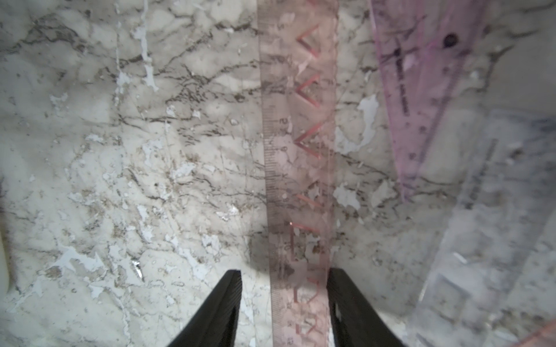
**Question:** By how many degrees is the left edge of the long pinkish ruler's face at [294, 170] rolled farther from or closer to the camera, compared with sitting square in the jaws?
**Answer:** farther from the camera by 11 degrees

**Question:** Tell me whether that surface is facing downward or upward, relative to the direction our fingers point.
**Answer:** upward

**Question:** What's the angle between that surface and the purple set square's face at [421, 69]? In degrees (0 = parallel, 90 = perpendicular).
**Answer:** 0 degrees

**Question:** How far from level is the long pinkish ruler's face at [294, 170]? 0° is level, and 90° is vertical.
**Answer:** 0 degrees

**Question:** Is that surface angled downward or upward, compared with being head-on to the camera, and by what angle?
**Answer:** downward by 13 degrees

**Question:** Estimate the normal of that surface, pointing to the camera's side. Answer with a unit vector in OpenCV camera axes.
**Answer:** x=-0.21, y=0.23, z=-0.95

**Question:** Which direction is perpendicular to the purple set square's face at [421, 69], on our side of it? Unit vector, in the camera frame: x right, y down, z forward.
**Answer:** x=-0.21, y=0.23, z=-0.95

